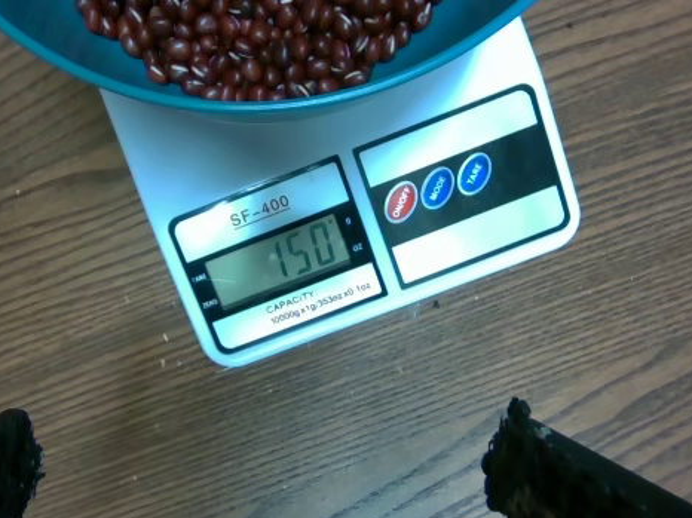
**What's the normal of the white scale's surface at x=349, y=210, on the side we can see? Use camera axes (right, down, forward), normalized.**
[0.14, 0.11, -0.98]

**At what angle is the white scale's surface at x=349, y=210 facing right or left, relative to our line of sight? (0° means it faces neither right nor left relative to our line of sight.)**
9° right

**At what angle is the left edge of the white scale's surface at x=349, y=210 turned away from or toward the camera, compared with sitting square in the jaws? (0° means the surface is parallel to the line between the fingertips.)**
0°

